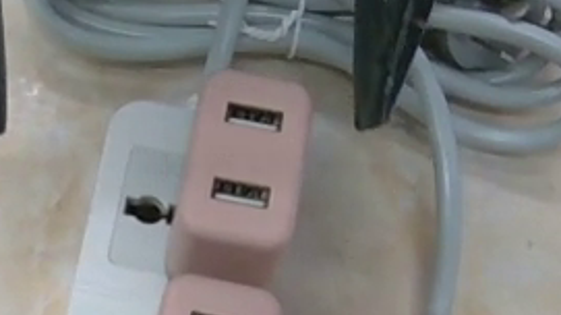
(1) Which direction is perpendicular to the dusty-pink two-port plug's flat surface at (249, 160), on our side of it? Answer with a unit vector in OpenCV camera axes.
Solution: x=0.15, y=-0.41, z=-0.90
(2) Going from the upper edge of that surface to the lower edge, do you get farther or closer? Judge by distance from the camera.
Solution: closer
